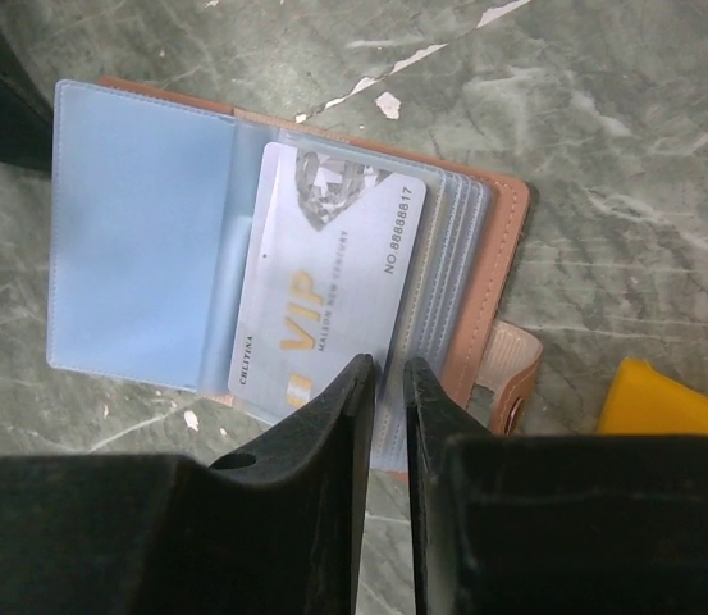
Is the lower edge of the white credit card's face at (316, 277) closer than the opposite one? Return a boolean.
False

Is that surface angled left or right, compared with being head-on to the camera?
Left.

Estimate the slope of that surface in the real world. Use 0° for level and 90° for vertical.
1°.

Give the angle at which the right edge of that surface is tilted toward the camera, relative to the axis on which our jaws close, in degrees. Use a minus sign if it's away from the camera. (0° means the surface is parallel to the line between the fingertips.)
18

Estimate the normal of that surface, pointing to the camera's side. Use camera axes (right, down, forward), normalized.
[-0.41, 0.19, -0.89]

